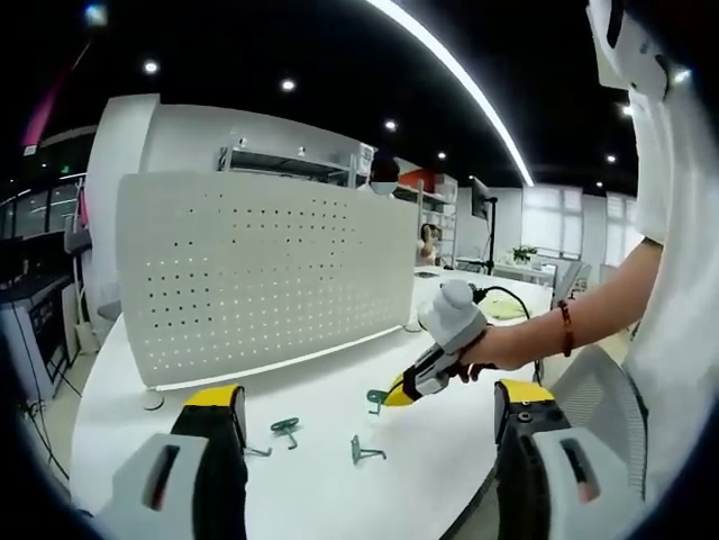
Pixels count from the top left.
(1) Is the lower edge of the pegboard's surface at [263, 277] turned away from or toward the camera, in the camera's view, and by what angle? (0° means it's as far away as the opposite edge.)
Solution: Away by 11°
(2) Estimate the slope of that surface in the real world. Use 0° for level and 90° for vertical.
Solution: 89°
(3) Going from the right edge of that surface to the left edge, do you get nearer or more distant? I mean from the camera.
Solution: Nearer
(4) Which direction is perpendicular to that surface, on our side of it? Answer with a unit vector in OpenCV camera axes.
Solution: (0.66, 0.16, -0.74)
